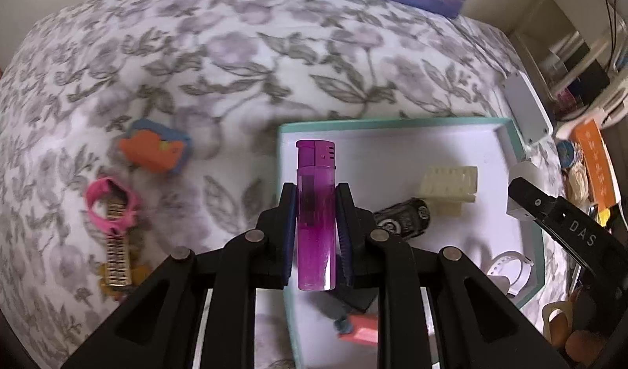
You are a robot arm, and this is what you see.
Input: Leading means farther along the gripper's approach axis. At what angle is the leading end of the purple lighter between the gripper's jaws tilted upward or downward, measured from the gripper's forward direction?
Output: 60° up
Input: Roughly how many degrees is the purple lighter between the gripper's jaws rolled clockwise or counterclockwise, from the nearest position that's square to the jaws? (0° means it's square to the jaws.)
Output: 2° CCW
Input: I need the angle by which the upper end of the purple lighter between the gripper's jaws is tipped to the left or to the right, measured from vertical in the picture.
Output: 1° left
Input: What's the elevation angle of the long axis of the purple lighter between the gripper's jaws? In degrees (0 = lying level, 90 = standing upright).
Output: 12°
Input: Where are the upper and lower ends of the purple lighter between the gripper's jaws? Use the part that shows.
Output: [314, 139] and [317, 290]
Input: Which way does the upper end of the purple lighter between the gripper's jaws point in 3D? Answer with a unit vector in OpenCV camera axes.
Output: [-0.02, -1.00, 0.02]
